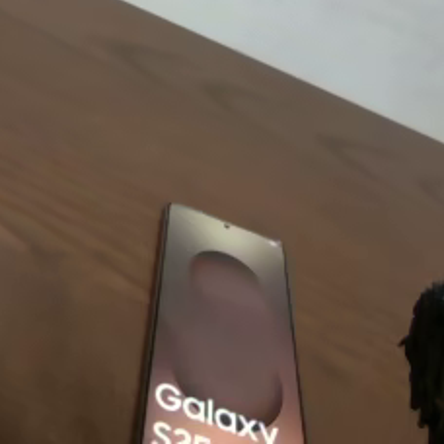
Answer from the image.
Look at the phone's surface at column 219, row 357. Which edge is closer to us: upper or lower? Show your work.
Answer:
Normal (right, down, forward): (0.46, -0.68, -0.57)
Result: The lower edge
